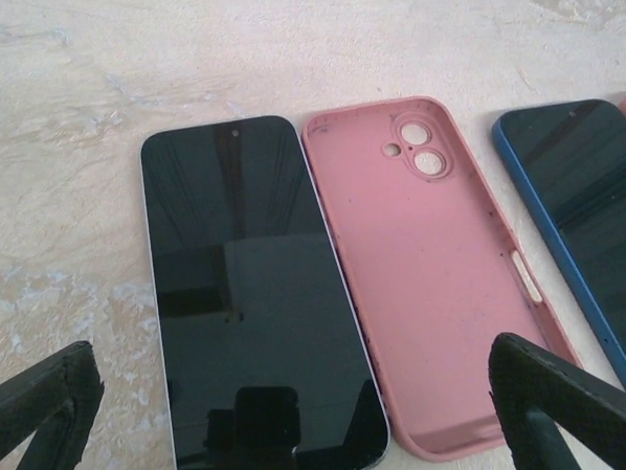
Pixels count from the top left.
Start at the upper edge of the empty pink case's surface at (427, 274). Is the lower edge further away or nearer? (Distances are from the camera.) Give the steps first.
Normal (right, down, forward): [0.14, -0.42, -0.89]
Result: nearer

